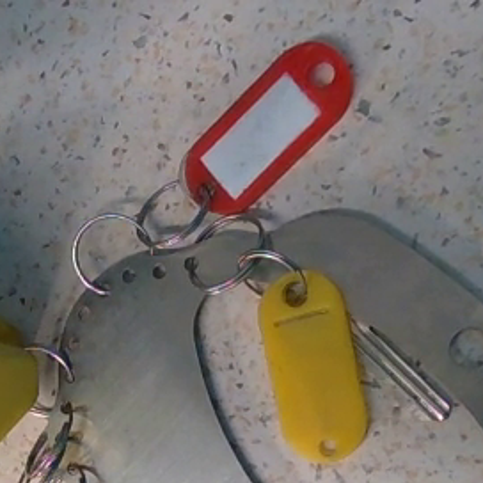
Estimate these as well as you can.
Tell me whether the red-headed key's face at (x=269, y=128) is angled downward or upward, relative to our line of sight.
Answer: upward
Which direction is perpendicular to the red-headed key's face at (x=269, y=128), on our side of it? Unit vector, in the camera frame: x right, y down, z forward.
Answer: (-0.29, -0.13, -0.95)
